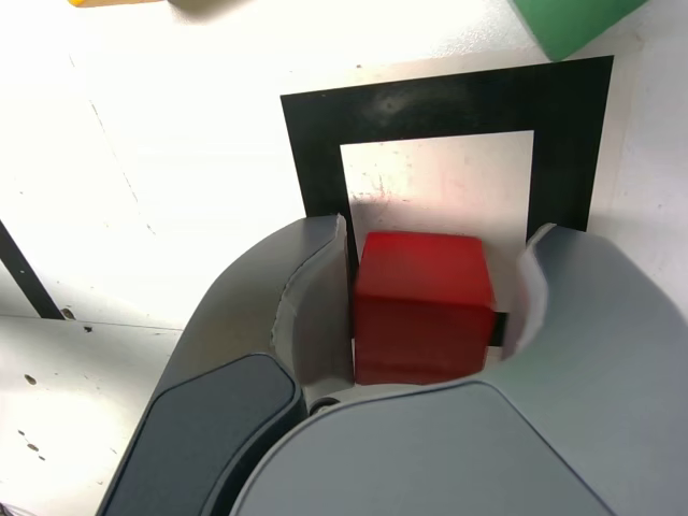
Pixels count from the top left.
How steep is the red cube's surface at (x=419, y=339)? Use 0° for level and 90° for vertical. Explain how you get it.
Normal (right, down, forward): [-0.21, 0.43, -0.88]
Up: [-0.26, 0.53, -0.81]
Result: 8 deg
